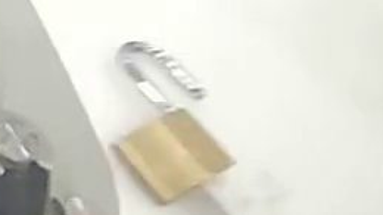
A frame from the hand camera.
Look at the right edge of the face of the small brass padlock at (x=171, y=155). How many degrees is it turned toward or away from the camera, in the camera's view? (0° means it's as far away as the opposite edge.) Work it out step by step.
Normal (right, down, forward): (0.43, -0.49, -0.76)
Result: Away from the camera by 28 degrees.
